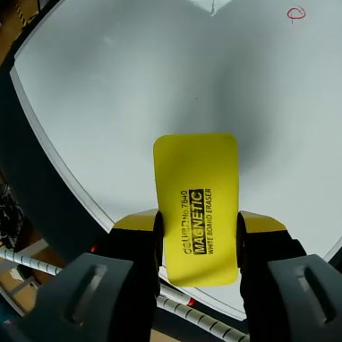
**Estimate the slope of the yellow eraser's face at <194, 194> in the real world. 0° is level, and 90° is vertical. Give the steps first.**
Normal (right, down, forward): [-0.13, 0.04, -0.99]
Up: [-0.15, 0.13, -0.98]
Result: 6°

